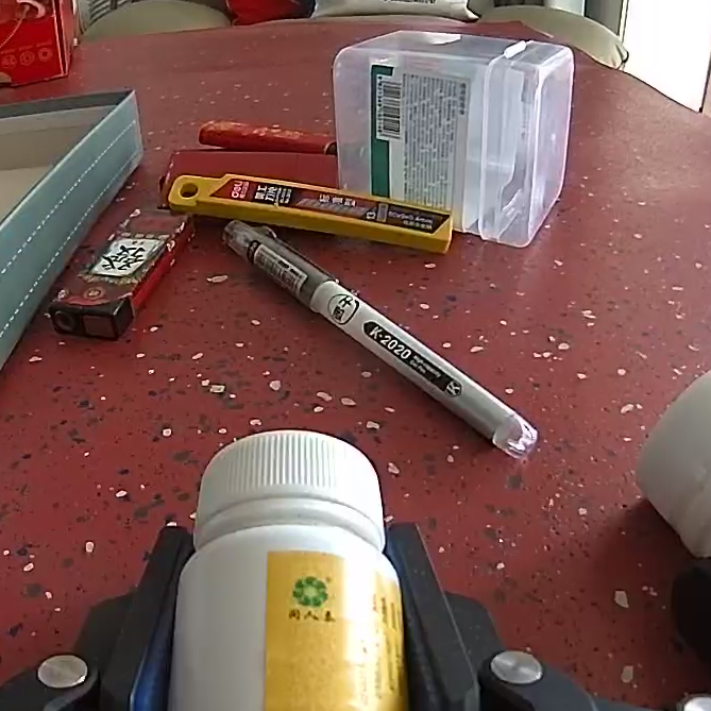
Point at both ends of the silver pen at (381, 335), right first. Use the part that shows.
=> (531, 451) and (227, 224)
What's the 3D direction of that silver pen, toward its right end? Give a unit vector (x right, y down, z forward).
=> (0.64, 0.51, -0.57)
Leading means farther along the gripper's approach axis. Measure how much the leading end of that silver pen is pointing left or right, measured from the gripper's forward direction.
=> Left by 38°
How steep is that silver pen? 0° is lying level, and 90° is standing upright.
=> 1°
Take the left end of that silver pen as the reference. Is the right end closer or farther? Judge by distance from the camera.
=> Closer
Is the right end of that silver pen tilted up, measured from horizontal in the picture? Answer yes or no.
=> No
